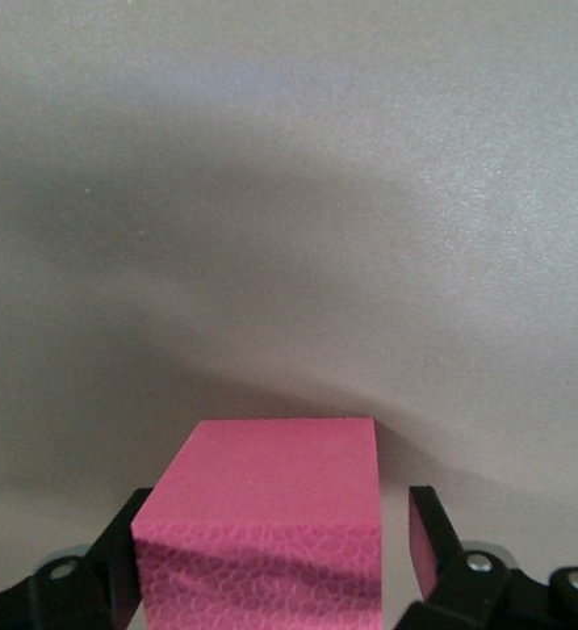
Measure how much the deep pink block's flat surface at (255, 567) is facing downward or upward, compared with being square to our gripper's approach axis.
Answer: Down by 2°.
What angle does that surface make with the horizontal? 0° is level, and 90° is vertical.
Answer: 4°.
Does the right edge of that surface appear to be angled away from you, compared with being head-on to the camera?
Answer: No.
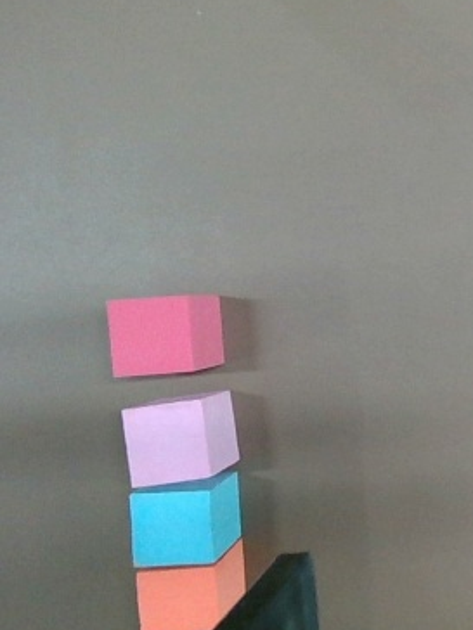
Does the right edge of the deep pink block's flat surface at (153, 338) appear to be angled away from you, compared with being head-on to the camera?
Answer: No.
